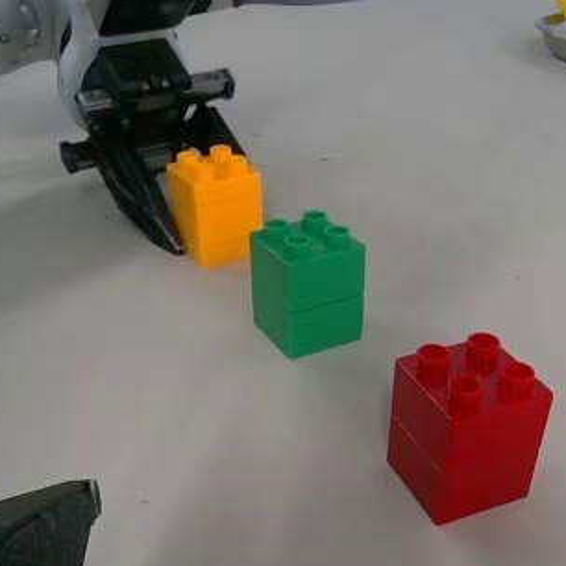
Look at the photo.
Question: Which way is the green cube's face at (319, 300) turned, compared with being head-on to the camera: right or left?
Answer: right

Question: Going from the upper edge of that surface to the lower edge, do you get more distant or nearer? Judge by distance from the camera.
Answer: more distant

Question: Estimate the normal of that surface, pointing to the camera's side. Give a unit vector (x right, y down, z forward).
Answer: (0.47, 0.38, -0.80)

